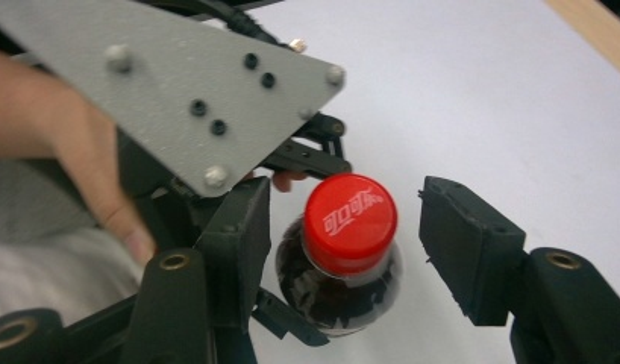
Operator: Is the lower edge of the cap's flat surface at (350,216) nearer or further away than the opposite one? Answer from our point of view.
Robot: nearer
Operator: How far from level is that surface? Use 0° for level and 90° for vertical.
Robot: 6 degrees
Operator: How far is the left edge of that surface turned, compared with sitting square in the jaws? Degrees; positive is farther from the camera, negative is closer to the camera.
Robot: 0
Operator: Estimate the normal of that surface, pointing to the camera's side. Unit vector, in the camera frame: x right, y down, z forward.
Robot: (-0.01, -0.34, -0.94)
